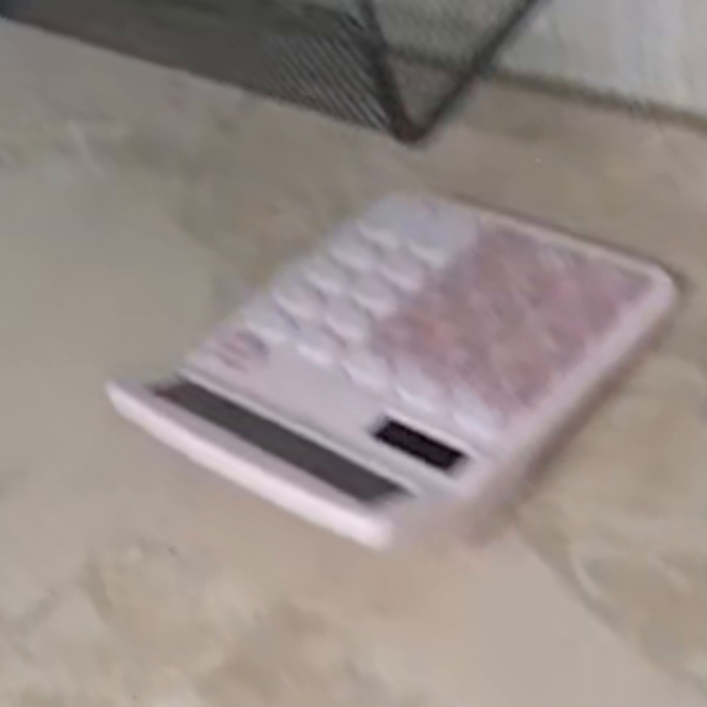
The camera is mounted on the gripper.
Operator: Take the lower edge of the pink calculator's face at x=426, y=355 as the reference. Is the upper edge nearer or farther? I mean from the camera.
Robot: farther
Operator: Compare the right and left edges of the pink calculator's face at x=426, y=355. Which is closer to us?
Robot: the right edge
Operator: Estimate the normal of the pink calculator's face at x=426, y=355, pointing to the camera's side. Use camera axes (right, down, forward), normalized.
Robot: x=-0.16, y=-0.78, z=-0.61
